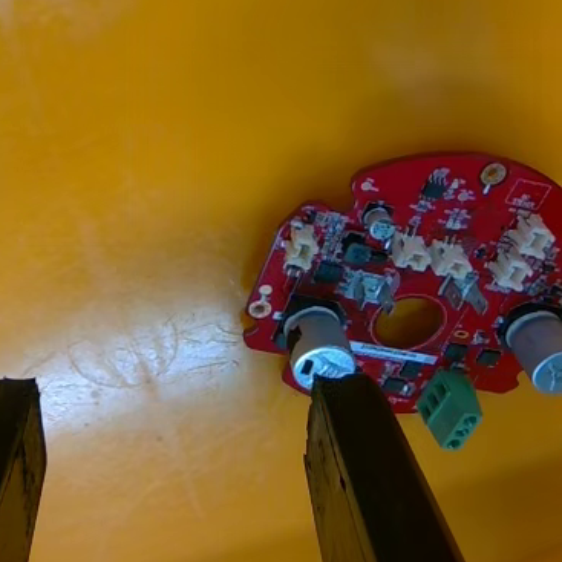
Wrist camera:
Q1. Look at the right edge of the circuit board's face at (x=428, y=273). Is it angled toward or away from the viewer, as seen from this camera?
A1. Away from the viewer

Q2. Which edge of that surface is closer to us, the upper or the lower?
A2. The upper edge

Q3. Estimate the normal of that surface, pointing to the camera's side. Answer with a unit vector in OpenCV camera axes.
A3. x=0.16, y=0.65, z=-0.74

